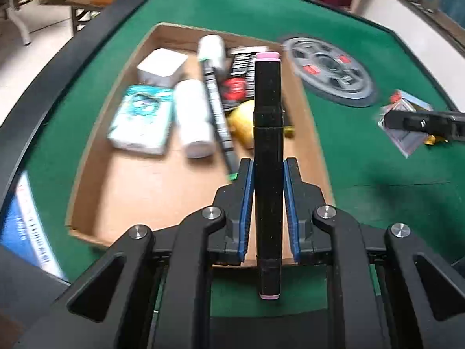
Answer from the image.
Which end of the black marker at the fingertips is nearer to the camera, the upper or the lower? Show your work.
Ends: upper (x=268, y=60); lower (x=269, y=300)
Axis, lower to upper (right, down, forward): [-0.03, -0.95, -0.30]
Result: the upper end

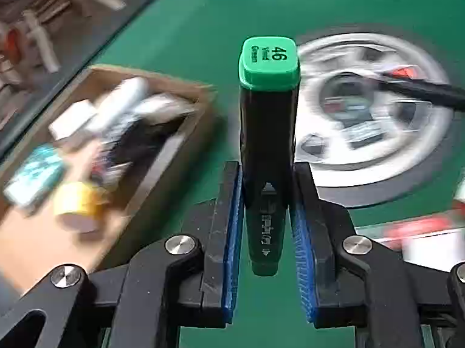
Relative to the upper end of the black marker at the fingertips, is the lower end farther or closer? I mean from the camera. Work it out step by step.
Ends: lower (x=265, y=276); upper (x=271, y=36)
Axis, upper to lower (right, down, forward): [0.05, 0.66, 0.75]
Result: farther

